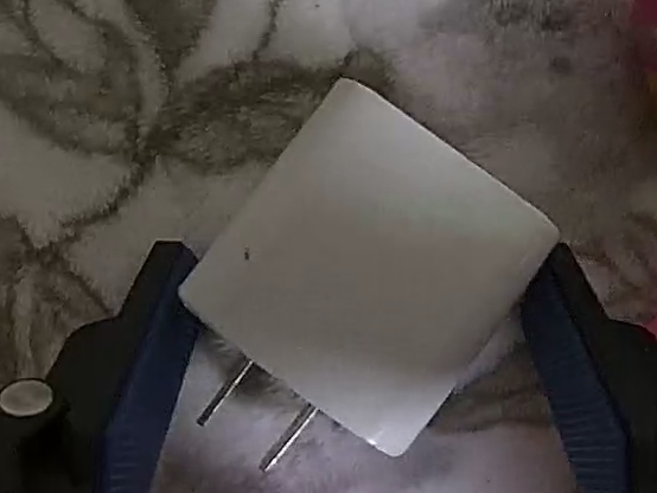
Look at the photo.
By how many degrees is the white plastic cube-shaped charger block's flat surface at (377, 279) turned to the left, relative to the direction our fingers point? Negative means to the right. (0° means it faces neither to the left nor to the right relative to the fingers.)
-4
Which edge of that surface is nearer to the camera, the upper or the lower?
the upper edge
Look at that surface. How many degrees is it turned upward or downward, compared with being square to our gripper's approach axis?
upward by 20 degrees
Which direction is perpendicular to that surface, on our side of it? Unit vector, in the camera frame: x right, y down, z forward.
x=0.04, y=0.15, z=-0.99
